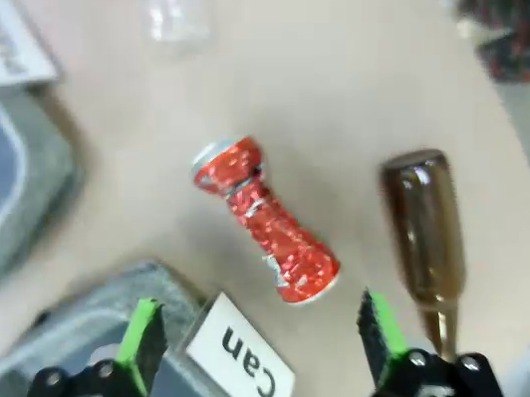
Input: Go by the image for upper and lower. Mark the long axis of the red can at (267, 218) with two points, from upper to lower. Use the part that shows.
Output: (213, 142) and (321, 295)
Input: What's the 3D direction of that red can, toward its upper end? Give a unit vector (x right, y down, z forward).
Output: [-0.56, -0.81, -0.19]
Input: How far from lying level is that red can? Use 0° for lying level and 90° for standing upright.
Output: 1 degree
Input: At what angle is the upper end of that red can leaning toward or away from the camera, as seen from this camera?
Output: toward the camera by 15 degrees
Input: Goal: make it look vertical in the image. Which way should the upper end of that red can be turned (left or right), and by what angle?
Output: turn it right by 35 degrees
